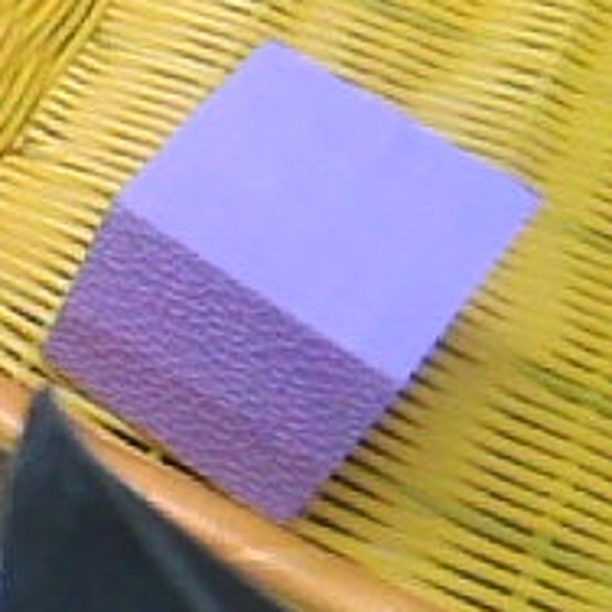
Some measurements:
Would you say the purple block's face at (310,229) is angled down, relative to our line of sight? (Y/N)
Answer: N
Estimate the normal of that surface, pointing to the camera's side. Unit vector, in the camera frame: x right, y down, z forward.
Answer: [0.35, -0.54, -0.76]
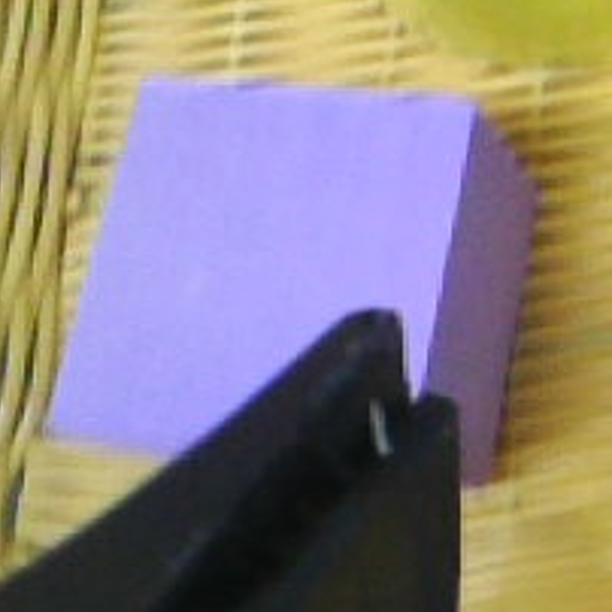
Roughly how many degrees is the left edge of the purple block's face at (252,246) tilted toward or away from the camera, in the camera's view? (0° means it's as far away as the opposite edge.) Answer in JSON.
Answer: {"direction": "away", "degrees": 21}
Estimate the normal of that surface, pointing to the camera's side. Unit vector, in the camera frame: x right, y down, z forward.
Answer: [-0.32, -0.20, -0.93]
